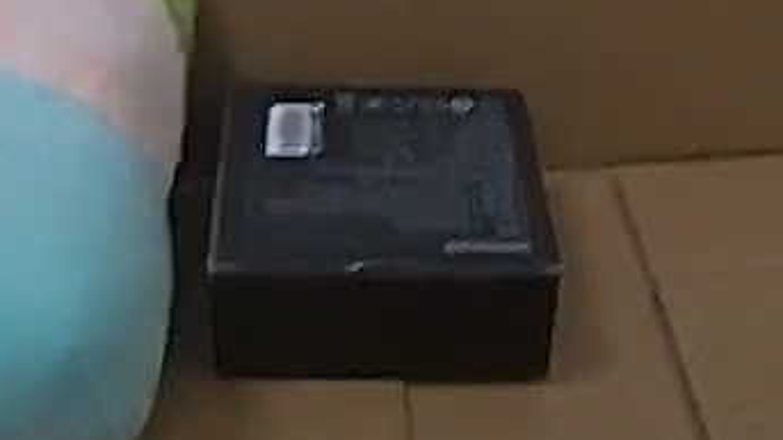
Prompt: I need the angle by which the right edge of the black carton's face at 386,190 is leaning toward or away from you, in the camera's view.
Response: 3° away

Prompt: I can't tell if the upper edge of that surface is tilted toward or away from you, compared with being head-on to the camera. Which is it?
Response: Away

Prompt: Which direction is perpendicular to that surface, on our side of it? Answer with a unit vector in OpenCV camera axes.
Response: (0.03, -0.79, -0.61)

